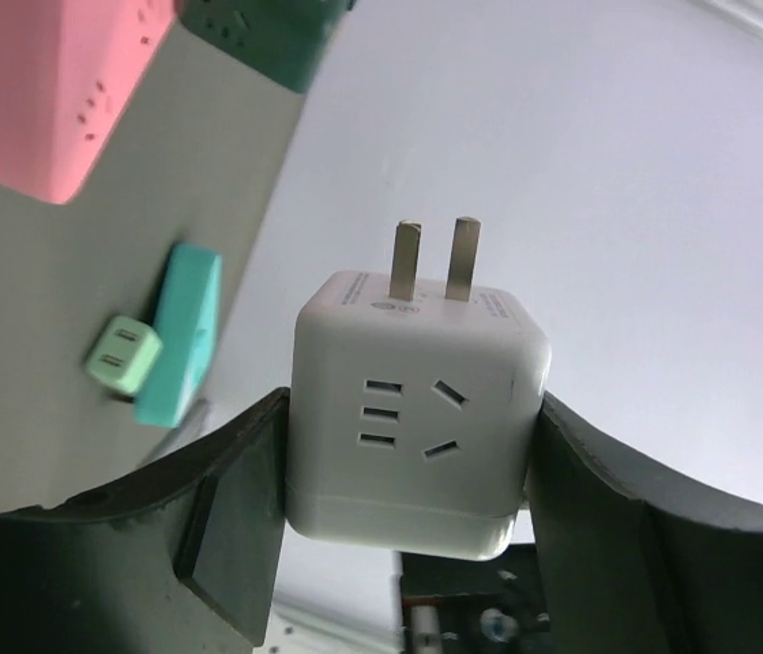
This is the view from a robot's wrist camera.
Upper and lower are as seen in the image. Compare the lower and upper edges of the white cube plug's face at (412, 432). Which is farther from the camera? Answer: Lower.
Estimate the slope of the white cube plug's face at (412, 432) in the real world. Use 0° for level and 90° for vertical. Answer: 89 degrees.
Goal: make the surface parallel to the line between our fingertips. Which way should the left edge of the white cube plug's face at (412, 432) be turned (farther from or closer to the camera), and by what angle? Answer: Turn it farther from the camera by 1 degree.
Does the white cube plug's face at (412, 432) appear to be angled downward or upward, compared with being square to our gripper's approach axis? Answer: Up.
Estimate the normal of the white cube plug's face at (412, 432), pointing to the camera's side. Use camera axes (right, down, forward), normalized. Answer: x=-0.05, y=0.21, z=-0.98
